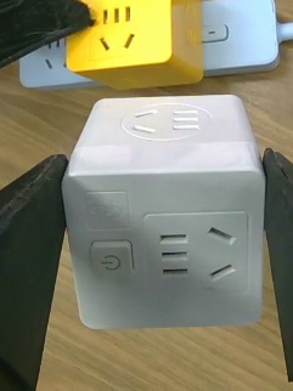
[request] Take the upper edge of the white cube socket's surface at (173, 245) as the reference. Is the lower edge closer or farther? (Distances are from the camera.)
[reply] farther
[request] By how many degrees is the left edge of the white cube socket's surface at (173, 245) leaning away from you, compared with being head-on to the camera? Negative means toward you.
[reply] 2
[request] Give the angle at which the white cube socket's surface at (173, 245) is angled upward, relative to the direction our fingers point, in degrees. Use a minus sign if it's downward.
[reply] 33
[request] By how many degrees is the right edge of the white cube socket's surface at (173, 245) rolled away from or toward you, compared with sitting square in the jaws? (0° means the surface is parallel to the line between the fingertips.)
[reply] 1 deg toward me
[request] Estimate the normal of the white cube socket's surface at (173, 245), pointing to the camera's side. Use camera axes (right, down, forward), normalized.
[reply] (-0.08, 0.47, -0.88)
